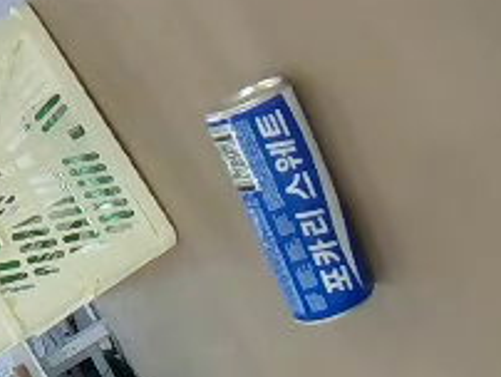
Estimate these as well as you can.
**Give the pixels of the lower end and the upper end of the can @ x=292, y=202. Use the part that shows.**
x=337, y=317 and x=244, y=89

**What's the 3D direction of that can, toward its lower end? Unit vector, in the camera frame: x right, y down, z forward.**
(0.38, 0.90, 0.22)

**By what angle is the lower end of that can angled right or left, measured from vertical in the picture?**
right by 22 degrees

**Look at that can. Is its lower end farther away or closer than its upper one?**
farther away

